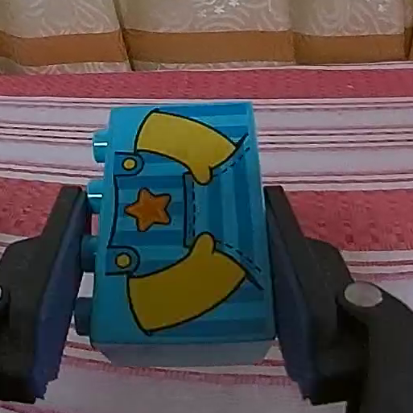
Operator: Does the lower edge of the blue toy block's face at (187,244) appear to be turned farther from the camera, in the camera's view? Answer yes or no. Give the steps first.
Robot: Normal (right, down, forward): (-0.02, -0.47, -0.88)
Result: No
